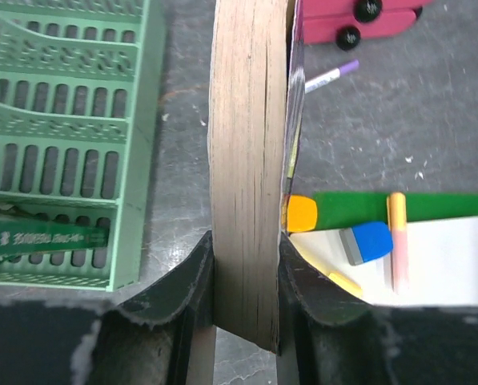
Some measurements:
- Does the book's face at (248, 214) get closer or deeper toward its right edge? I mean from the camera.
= closer
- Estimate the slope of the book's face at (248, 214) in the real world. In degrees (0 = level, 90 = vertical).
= 28 degrees
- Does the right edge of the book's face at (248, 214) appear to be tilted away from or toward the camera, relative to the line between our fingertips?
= toward
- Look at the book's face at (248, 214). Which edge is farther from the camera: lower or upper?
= lower
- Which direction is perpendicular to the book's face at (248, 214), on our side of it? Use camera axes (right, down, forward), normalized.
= [-0.32, 0.17, -0.93]
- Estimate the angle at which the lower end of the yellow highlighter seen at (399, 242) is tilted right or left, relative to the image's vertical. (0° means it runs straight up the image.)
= right by 2 degrees
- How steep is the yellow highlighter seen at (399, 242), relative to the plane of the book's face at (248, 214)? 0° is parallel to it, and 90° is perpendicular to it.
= 18 degrees
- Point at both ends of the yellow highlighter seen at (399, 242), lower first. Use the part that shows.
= (401, 294) and (397, 192)
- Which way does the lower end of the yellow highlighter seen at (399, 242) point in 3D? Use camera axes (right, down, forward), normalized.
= [-0.03, 0.99, -0.15]
